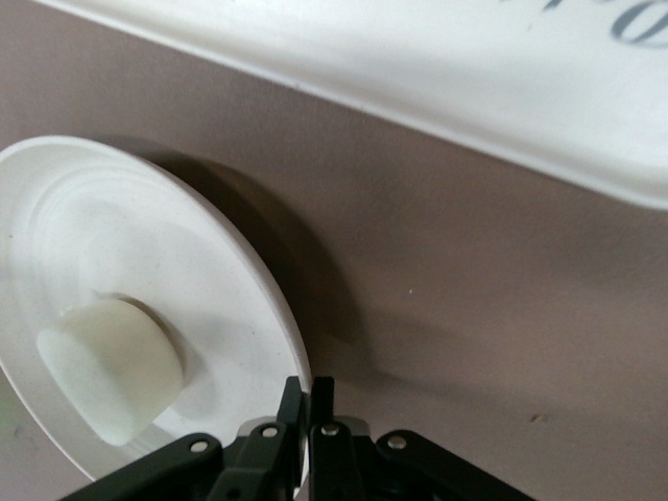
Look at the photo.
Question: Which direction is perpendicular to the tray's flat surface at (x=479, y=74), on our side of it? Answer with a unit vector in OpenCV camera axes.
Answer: x=-0.38, y=0.26, z=-0.89

